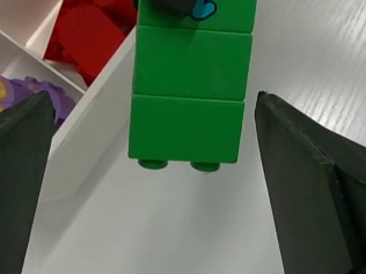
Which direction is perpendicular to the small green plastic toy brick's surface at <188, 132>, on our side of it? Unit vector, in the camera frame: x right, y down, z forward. [0.03, 0.34, -0.94]
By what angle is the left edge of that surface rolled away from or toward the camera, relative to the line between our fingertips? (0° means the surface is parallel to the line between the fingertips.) 0 degrees.
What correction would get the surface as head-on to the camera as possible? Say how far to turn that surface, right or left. Turn it 3 degrees left.
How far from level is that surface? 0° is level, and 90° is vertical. 33 degrees.
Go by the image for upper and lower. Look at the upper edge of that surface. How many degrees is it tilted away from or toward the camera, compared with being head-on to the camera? 19 degrees toward.
